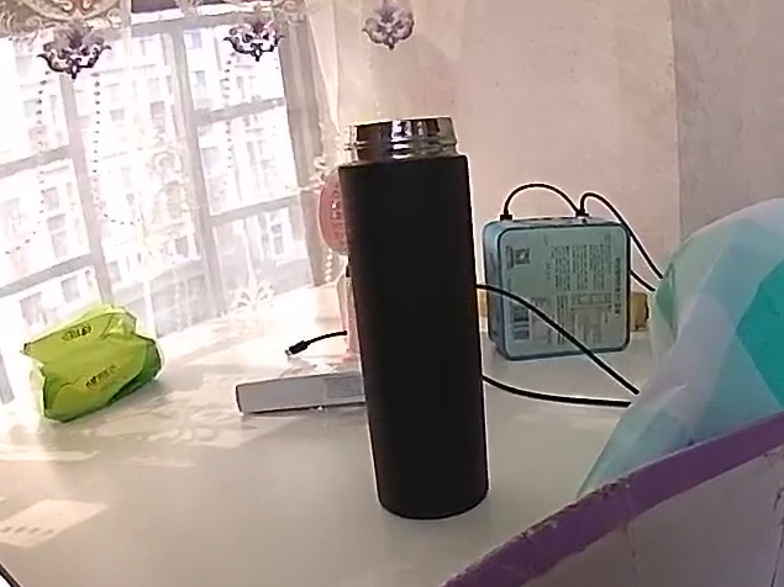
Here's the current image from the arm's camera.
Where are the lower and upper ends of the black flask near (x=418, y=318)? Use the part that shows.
(x=433, y=520) and (x=402, y=119)
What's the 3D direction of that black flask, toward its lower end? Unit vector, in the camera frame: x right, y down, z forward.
x=0.09, y=0.98, z=0.18
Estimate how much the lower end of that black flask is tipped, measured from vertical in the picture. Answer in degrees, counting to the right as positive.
4
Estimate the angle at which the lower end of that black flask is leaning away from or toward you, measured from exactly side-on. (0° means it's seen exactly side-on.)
Away by 14°
